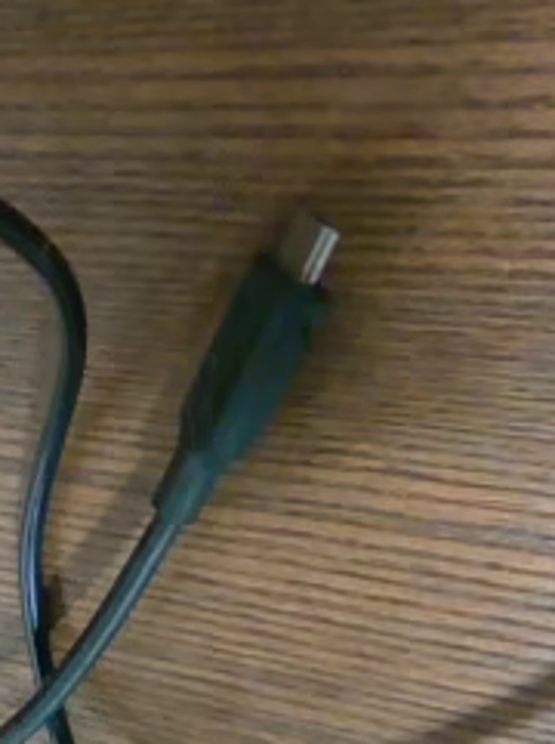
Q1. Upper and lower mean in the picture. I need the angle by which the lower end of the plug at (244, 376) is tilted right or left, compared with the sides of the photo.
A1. left by 27°

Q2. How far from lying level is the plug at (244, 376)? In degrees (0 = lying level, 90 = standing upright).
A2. 5°

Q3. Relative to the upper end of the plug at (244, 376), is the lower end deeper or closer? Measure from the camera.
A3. deeper

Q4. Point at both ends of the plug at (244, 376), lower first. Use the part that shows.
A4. (170, 522) and (322, 221)

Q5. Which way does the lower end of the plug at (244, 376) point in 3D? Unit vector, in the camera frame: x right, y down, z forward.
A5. [-0.43, 0.87, 0.23]

